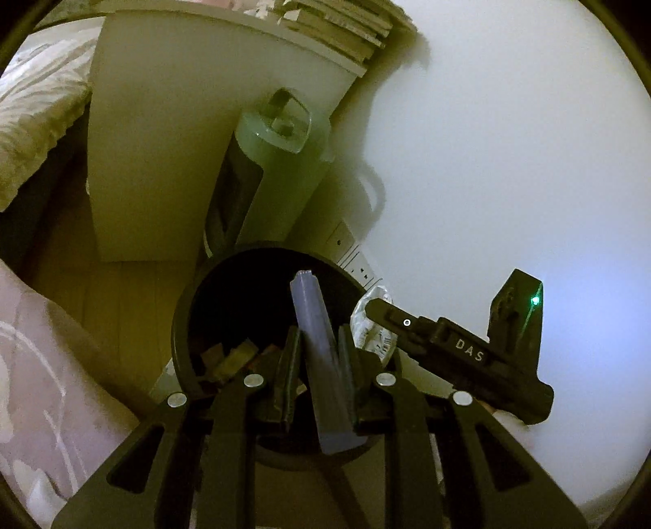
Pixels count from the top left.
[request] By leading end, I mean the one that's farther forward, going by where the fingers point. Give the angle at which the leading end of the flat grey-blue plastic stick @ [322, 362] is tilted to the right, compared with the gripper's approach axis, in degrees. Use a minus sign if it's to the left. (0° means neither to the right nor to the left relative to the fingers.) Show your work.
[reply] Ends: upper [303, 270]; lower [342, 452]
Axis, lower to upper (right, down, forward): x=-0.20, y=-0.69, z=0.69
Fingers: x=-0.03, y=-0.24, z=0.97
Result: -12
